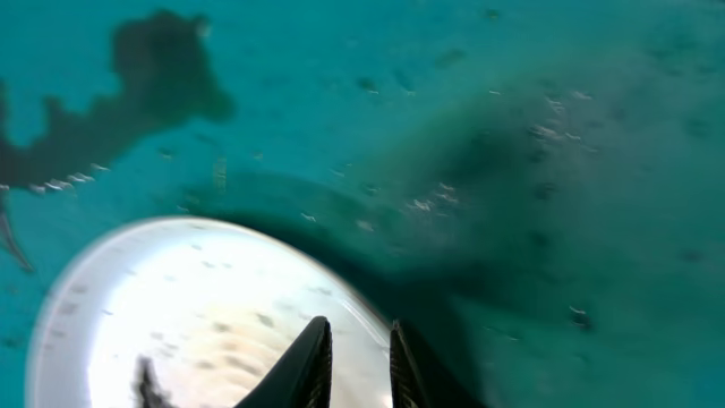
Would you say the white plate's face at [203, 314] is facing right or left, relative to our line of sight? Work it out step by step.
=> Normal (right, down, forward): x=-0.25, y=0.10, z=-0.96
Result: left
